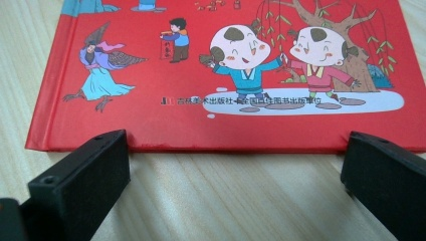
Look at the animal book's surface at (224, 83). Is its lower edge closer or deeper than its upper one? Closer
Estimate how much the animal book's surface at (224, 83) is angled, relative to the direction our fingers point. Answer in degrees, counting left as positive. 1
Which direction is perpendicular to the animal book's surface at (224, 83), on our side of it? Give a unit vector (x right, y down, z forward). (-0.01, -0.38, -0.93)
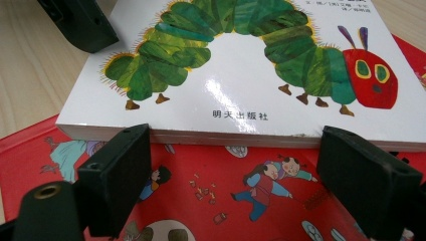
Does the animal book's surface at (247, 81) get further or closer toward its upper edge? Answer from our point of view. Further
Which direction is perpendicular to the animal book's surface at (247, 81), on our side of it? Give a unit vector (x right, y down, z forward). (0.03, -0.50, -0.86)
